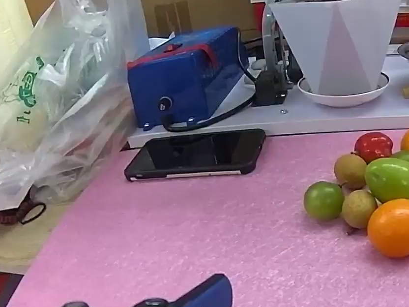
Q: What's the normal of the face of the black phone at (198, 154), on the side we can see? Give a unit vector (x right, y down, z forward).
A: (-0.26, -0.85, -0.46)
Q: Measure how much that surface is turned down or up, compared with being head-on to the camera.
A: 61 degrees up
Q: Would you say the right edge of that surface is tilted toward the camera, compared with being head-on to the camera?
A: yes
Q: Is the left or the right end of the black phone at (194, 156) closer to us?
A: the right end
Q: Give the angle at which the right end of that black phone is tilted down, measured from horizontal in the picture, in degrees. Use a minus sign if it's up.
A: -6
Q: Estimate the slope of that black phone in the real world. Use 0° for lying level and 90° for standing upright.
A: 0 degrees
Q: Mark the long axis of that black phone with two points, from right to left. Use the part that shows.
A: (266, 149) and (123, 164)
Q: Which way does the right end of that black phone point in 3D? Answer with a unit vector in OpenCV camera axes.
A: (0.93, -0.09, -0.35)
